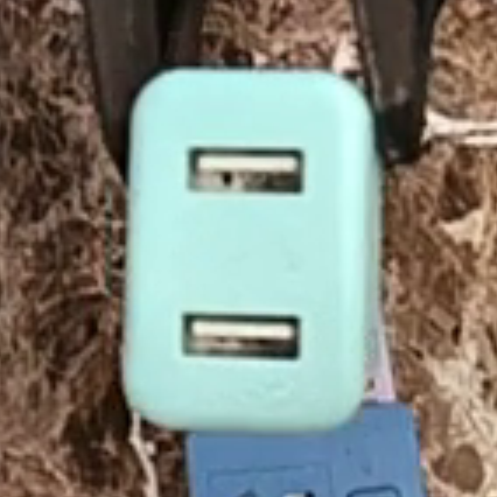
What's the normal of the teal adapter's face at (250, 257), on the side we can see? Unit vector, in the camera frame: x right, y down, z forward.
[-0.09, 0.07, -0.99]
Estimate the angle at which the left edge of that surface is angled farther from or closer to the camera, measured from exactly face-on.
5 deg farther from the camera.
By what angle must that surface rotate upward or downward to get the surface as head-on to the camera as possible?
Turn it 5 deg upward.
